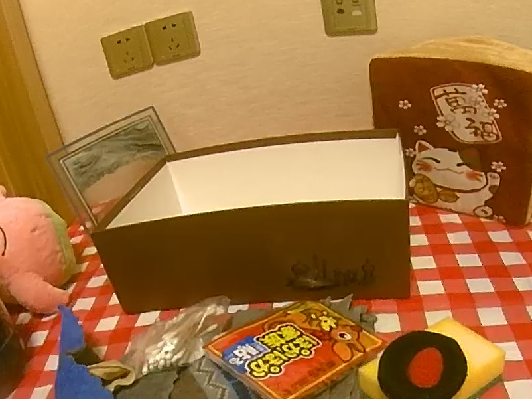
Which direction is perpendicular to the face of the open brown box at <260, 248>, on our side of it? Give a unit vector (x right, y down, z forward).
x=-0.19, y=0.42, z=-0.89
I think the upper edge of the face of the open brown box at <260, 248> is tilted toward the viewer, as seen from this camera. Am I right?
Yes
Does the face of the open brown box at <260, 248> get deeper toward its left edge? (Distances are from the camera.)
Yes
